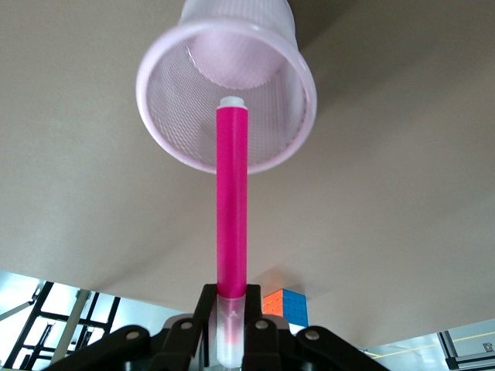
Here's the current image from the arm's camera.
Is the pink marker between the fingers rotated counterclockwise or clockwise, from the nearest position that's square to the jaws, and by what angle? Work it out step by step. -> Ends: lower 231,367; upper 233,96
Axis, upper to lower (right, down, forward): x=-0.02, y=0.99, z=0.13
Fingers: x=0.01, y=-0.08, z=1.00
Result: 2° clockwise
